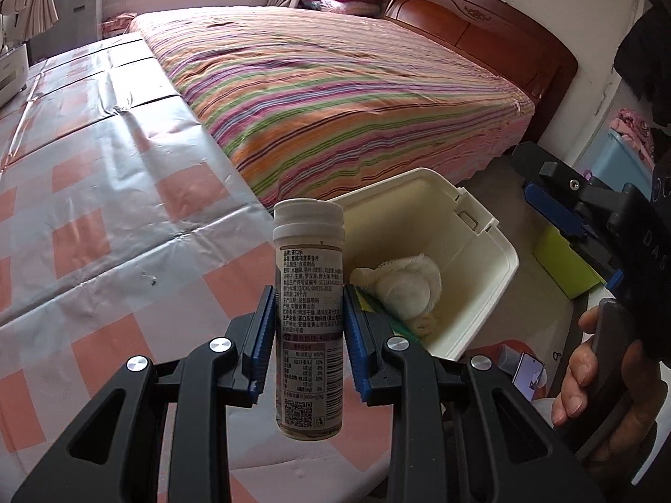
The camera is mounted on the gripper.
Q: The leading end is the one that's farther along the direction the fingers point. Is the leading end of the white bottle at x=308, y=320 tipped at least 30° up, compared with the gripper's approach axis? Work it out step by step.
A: Ends: upper x=306, y=198; lower x=310, y=441
Axis, lower to upper (right, down, forward): x=-0.05, y=-0.97, z=0.26
Fingers: x=-0.10, y=-0.37, z=0.93
Result: yes
